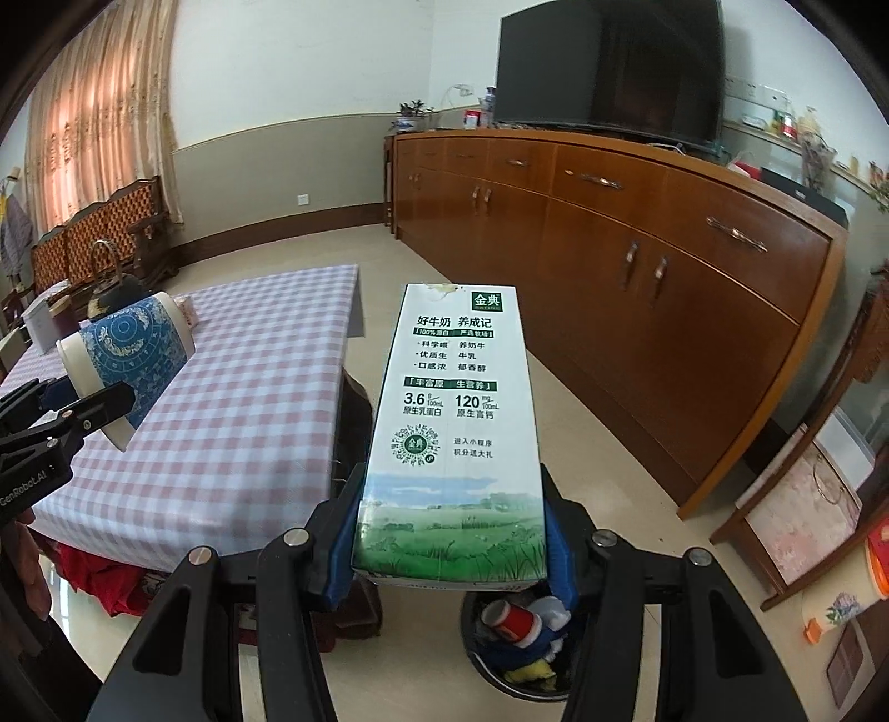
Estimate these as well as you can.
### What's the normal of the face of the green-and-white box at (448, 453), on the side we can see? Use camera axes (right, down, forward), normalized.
[0.00, -0.68, -0.73]

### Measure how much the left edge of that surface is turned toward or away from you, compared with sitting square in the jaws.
0 degrees.

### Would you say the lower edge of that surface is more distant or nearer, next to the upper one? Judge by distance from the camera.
Nearer.

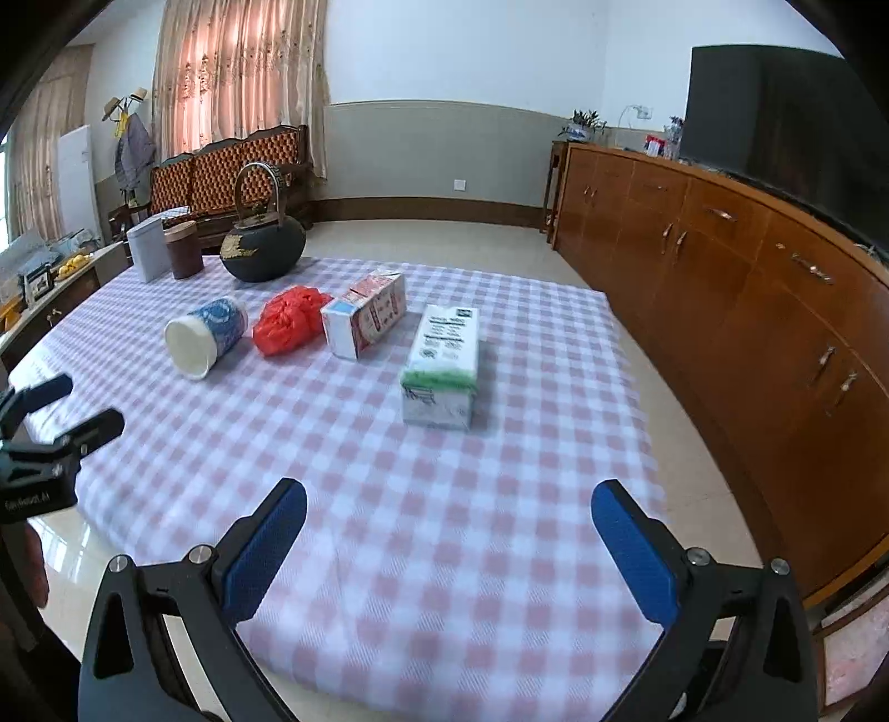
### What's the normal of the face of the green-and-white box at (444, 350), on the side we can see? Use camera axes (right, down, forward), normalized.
[0.06, -0.81, -0.58]

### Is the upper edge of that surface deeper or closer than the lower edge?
Deeper.

